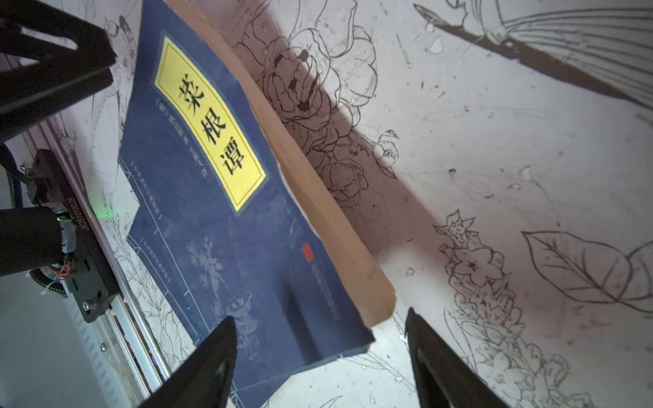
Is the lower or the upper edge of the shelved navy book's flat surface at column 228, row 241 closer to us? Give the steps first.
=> Normal (right, down, forward): (-0.48, 0.13, -0.87)
Result: The upper edge
